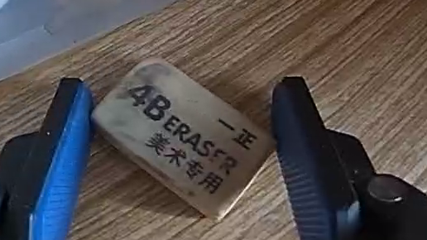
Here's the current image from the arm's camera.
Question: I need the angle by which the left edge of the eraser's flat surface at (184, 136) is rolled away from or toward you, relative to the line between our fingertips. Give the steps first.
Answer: Normal (right, down, forward): (0.07, -0.27, -0.96)
Line between the fingertips: (1.00, -0.01, 0.07)
Result: 0 degrees

